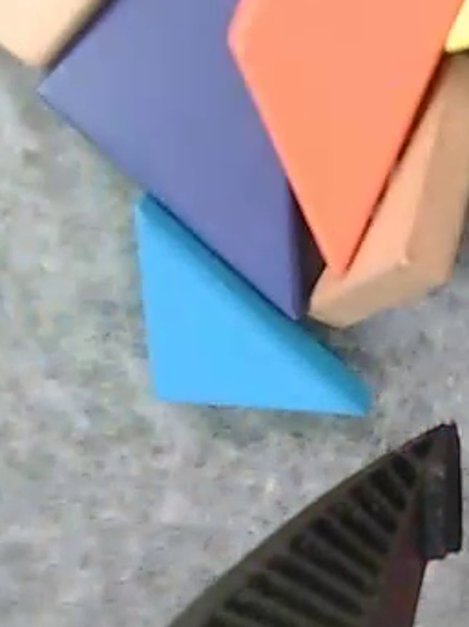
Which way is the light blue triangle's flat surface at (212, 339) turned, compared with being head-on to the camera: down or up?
down
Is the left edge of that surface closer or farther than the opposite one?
farther
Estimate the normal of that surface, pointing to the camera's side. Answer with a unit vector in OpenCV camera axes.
(-0.25, 0.39, -0.89)
